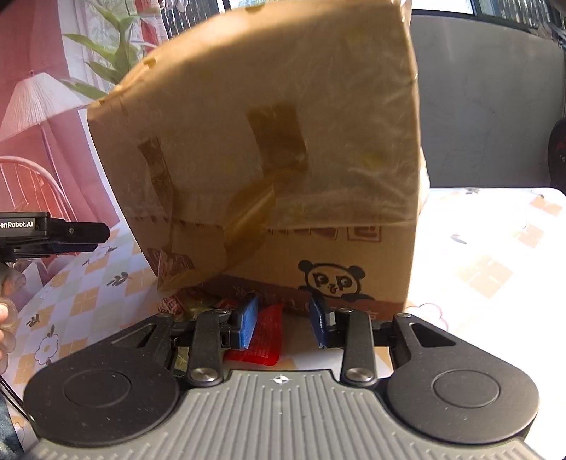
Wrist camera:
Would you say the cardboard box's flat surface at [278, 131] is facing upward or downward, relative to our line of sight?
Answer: down
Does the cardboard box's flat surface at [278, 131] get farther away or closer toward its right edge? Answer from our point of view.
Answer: closer
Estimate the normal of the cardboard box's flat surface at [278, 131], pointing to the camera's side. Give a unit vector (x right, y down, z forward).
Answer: (-0.40, 0.57, -0.72)
